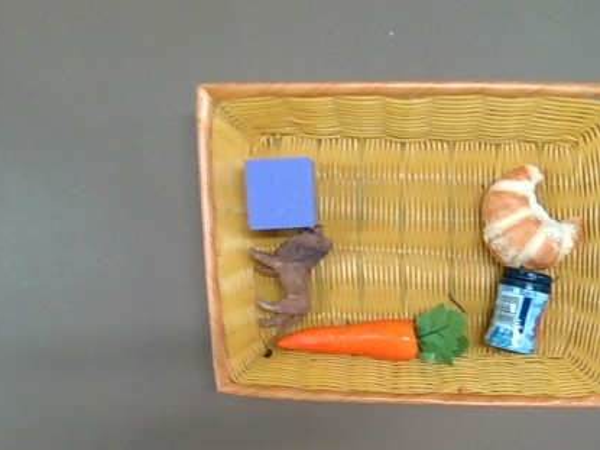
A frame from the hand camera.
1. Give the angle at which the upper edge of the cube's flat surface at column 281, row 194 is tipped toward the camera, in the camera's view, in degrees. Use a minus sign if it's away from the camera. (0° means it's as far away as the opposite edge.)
-4
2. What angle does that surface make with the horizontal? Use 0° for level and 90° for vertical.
3°.
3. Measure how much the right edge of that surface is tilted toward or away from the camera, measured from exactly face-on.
Toward by 9°.
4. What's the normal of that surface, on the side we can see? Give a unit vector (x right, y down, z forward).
[-0.13, -0.02, -0.99]
